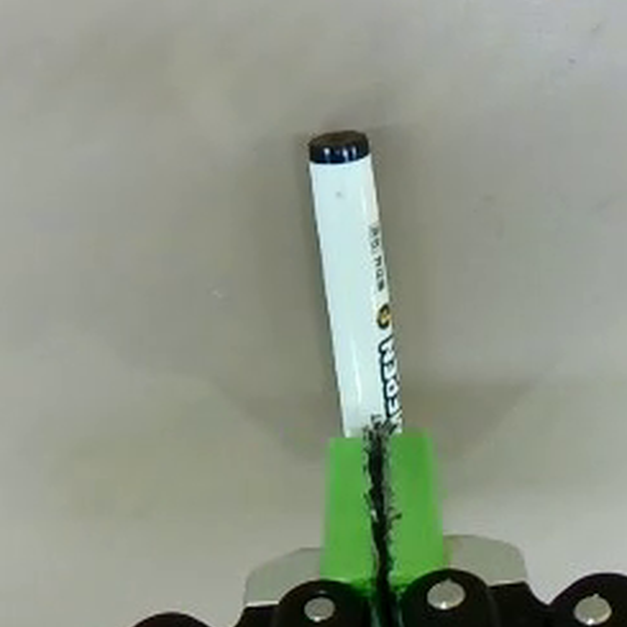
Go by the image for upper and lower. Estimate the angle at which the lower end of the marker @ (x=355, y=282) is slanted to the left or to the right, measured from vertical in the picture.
Right by 7°
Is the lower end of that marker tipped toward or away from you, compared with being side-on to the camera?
Away
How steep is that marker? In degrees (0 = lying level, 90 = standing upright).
0°
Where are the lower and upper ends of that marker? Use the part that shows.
(x=374, y=432) and (x=335, y=132)
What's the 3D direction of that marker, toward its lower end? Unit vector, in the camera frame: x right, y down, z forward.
(0.14, 0.90, 0.42)
